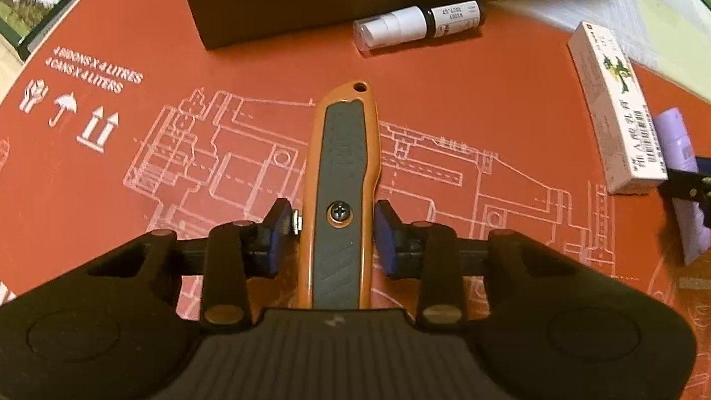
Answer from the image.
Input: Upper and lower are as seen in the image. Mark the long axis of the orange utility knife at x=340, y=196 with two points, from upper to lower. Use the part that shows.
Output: x=349, y=80 and x=330, y=310
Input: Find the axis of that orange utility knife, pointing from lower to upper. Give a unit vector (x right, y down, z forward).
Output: (0.05, -0.93, 0.37)
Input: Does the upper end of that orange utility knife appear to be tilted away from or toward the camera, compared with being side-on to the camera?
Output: away from the camera
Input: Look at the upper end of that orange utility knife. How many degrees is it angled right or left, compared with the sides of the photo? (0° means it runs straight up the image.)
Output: right by 5 degrees
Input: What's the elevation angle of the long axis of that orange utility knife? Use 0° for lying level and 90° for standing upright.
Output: 3 degrees
